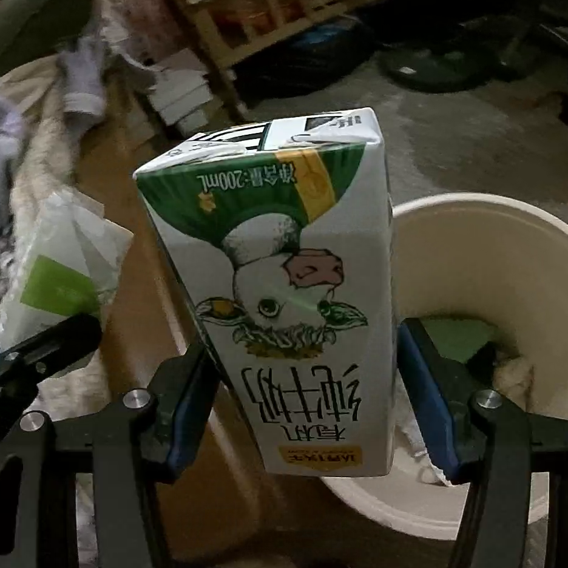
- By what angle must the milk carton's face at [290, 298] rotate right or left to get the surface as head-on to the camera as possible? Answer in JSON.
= {"turn": "right", "degrees": 9}
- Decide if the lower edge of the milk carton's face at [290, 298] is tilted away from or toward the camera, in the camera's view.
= away
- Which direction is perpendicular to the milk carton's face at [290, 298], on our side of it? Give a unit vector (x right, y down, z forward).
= [-0.14, 0.55, -0.82]
